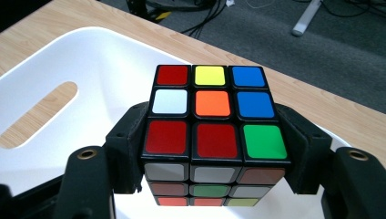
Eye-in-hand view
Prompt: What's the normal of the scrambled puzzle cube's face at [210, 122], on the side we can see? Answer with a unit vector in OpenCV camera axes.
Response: [0.02, -0.61, -0.80]

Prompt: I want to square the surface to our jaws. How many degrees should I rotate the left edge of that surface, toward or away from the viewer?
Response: 0°

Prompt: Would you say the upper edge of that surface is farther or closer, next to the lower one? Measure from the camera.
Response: farther

